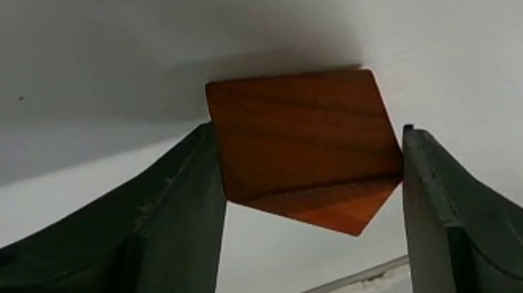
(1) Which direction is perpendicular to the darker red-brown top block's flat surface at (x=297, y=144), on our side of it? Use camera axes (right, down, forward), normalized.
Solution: [0.10, -0.36, -0.93]
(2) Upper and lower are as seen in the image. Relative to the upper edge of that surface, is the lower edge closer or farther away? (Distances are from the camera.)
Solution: closer
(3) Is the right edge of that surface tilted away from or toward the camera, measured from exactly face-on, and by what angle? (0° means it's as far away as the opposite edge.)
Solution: 9 deg away
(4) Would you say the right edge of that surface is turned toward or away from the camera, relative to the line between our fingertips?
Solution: away
